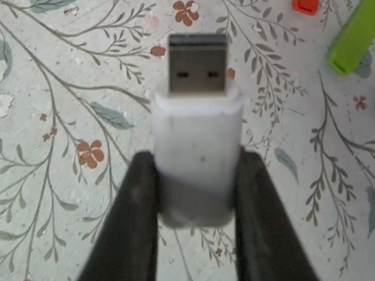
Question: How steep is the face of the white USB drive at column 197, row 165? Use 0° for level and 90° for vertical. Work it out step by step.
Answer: Normal (right, down, forward): x=-0.01, y=0.65, z=-0.76
Up: x=0.16, y=0.20, z=-0.97
Result: 30 degrees.

